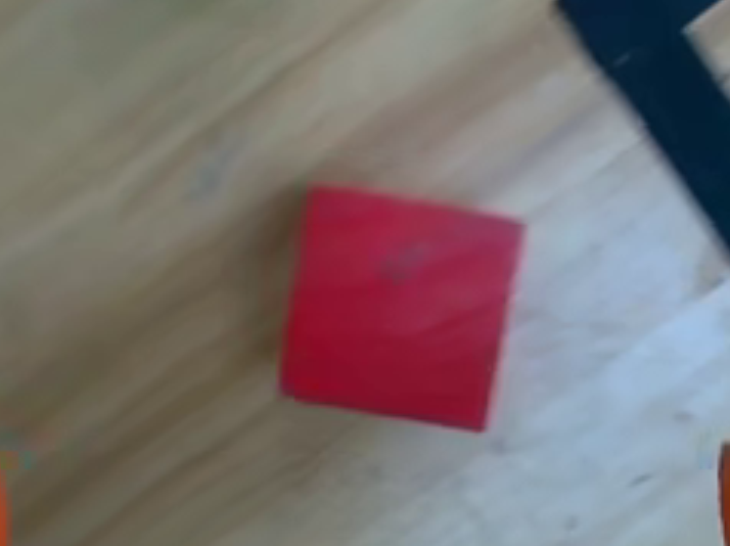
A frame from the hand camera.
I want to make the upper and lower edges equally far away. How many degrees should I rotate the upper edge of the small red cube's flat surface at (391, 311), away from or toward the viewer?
Turn it away from the viewer by 3 deg

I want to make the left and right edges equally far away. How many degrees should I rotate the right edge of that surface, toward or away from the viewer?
Turn it toward the viewer by 2 deg

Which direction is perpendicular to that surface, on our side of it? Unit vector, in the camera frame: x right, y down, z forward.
[0.02, 0.03, -1.00]

